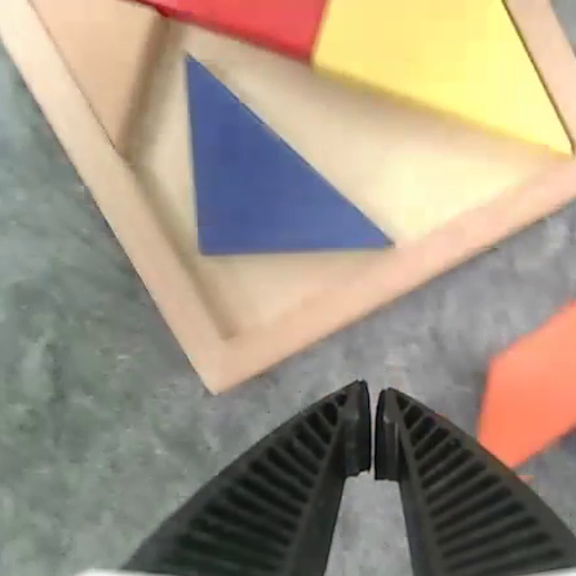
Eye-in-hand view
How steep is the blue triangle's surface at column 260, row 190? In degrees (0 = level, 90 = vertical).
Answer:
2 degrees
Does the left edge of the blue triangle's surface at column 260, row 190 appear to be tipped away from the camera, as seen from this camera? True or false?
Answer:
True
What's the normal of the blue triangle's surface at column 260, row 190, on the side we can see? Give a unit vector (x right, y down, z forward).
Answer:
[-0.16, 0.05, -0.99]
